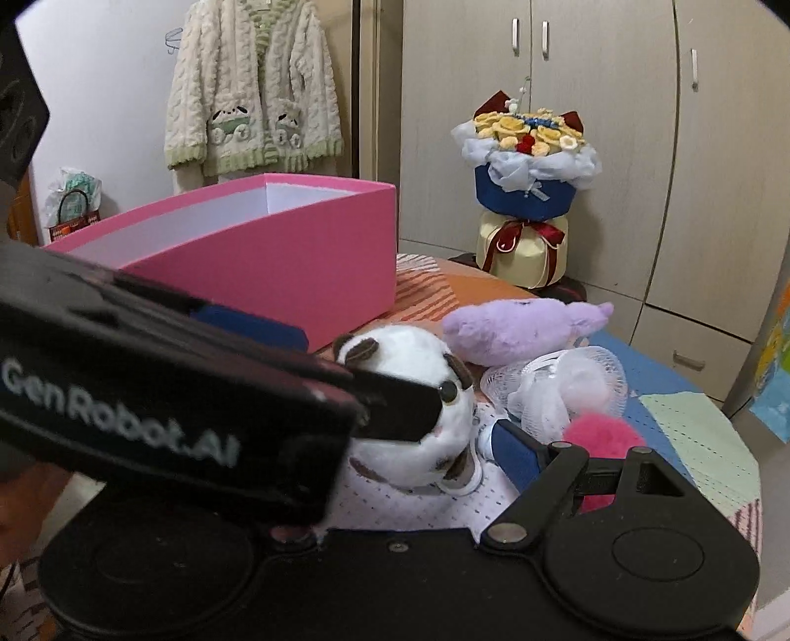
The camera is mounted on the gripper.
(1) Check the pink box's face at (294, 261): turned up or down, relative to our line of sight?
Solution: Down.
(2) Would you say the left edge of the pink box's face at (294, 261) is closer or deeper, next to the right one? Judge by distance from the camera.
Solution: Closer.
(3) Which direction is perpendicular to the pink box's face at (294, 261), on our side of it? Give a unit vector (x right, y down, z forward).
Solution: x=0.77, y=0.33, z=-0.55
